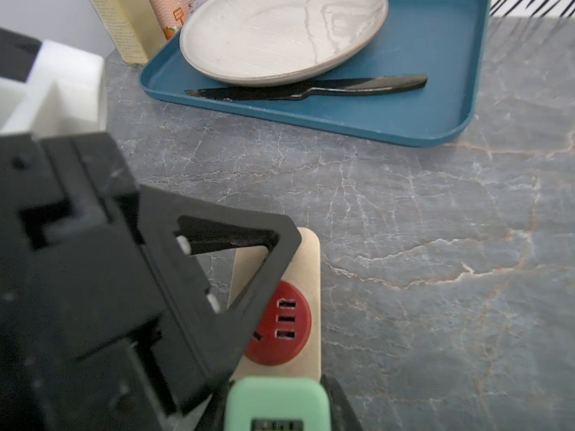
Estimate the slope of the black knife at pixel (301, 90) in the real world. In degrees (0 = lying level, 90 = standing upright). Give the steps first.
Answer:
Ends: right (427, 83); left (186, 96)
Axis, left to right (right, down, forward): [0.99, 0.03, -0.16]
Up: [-0.11, -0.57, -0.82]
Result: 0°
